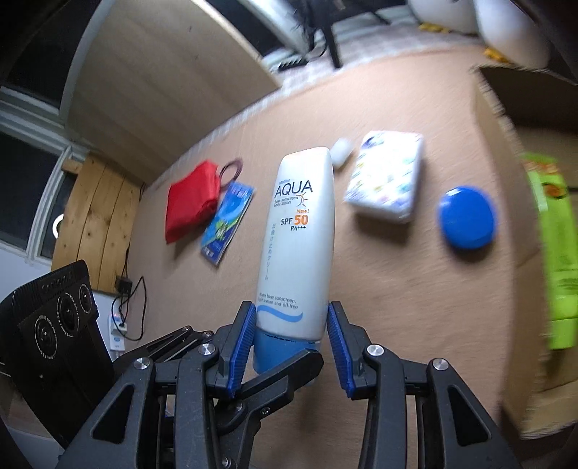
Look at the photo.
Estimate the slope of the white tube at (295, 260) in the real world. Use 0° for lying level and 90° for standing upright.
2°
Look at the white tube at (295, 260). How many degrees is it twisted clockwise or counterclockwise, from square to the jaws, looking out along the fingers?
7° clockwise
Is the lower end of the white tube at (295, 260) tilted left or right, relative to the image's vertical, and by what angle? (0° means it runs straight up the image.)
6° left
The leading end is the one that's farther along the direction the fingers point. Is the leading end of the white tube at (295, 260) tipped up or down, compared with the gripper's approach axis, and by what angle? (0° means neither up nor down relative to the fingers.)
66° up
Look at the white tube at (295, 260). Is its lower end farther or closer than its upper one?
closer
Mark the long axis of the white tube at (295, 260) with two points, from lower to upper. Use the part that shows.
(281, 376) and (308, 145)
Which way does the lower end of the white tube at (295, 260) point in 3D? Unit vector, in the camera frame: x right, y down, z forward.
[-0.12, 0.97, -0.23]
